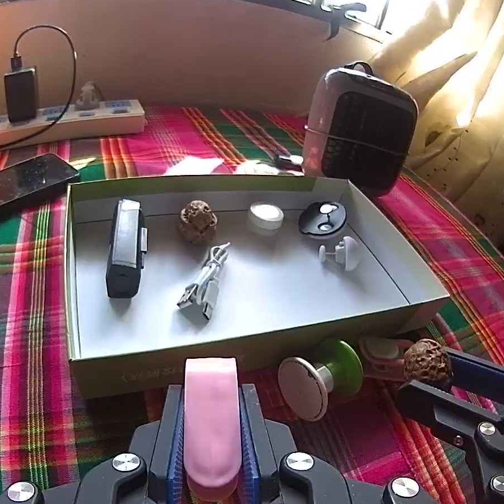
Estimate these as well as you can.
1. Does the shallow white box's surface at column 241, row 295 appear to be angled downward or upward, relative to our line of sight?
up
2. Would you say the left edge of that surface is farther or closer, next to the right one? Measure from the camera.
closer
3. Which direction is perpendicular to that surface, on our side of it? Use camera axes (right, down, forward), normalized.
(0.23, -0.75, -0.62)
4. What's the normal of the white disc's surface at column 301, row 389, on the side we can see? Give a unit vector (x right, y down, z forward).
(-0.78, 0.20, -0.59)
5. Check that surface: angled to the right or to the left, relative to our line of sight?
left
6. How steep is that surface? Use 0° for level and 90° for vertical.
88 deg
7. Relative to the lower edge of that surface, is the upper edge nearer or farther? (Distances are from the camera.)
nearer
